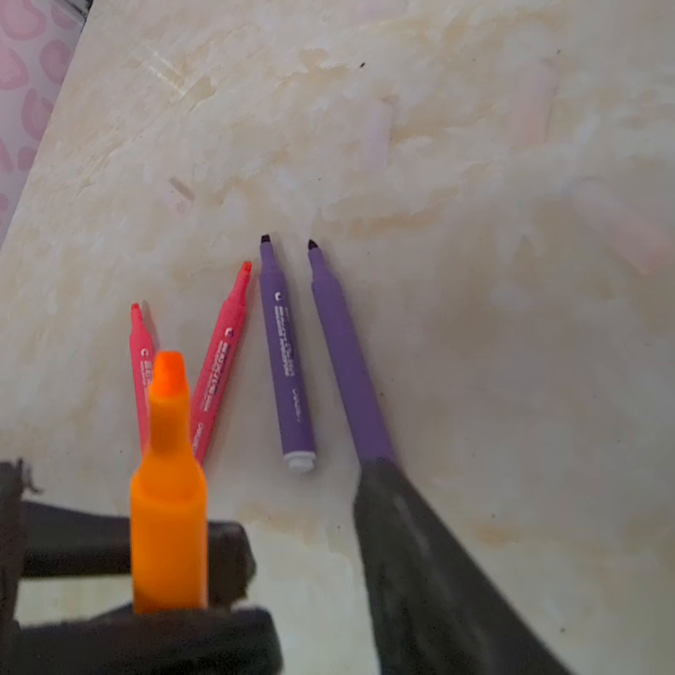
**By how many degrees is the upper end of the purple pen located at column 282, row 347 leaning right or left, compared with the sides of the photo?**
9 degrees left

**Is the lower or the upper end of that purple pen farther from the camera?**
the upper end

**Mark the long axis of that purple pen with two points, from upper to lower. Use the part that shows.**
column 264, row 235 and column 302, row 472

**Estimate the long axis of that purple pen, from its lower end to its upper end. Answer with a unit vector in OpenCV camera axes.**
(-0.19, -0.89, 0.42)

